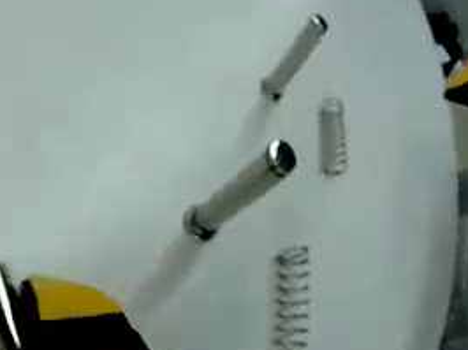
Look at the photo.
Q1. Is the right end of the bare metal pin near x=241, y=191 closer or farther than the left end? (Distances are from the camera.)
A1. Closer.

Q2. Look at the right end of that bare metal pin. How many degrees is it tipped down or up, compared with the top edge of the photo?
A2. 38 degrees up.

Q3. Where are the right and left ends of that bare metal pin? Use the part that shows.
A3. x=292, y=148 and x=186, y=231

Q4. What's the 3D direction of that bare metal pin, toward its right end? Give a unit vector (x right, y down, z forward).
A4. (0.55, -0.44, -0.71)

